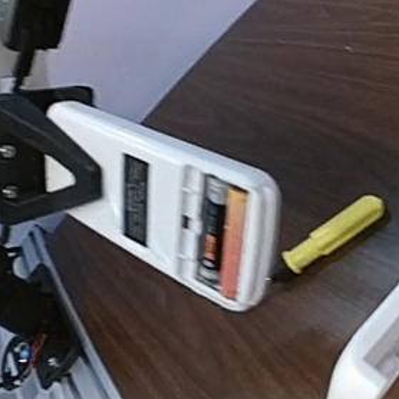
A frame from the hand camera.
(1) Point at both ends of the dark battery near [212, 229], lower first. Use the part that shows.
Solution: [208, 282] and [217, 176]
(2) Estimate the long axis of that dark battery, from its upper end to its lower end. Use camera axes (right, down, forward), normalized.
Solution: x=-0.07, y=0.92, z=0.39
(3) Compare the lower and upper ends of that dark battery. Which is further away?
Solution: Lower.
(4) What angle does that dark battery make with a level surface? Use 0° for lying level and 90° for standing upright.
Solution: 43 degrees.
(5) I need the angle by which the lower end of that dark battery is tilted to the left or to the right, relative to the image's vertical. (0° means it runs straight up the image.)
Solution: Left by 5 degrees.
